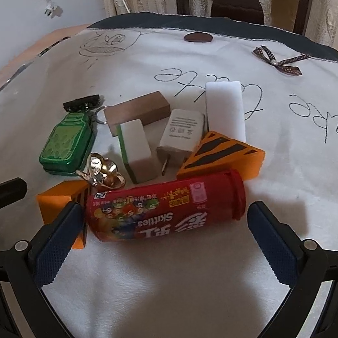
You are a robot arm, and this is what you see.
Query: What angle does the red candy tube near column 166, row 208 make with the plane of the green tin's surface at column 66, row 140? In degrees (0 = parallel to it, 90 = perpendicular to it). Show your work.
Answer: Ends: left column 87, row 221; right column 244, row 189
Axis, right to left (right, down, forward): [-0.98, 0.21, -0.01]
Other normal: [-0.08, -0.53, -0.84]
Result: 1 degree
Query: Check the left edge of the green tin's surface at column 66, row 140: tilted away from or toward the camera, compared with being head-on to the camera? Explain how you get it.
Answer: Normal (right, down, forward): [-0.08, -0.53, -0.84]
Result: away
